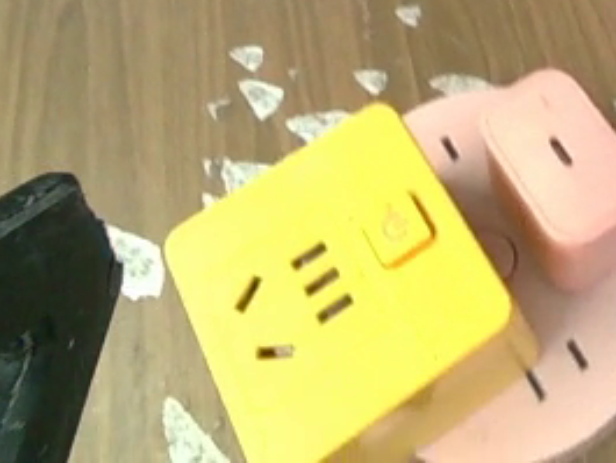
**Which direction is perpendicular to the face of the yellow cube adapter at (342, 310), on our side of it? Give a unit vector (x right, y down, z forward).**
[-0.30, -0.27, -0.92]

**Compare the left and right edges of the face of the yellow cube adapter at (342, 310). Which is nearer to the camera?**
right

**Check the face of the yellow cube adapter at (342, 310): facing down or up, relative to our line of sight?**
up

